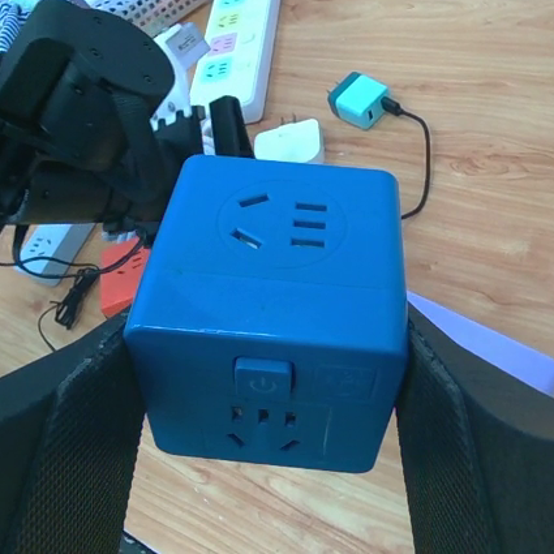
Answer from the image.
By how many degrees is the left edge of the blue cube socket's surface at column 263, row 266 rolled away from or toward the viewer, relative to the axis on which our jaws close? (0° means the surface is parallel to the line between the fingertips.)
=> 3° toward.
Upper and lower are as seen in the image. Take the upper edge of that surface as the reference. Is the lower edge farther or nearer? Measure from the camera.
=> Nearer.
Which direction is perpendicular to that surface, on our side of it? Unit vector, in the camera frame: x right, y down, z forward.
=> (0.02, -0.60, -0.80)
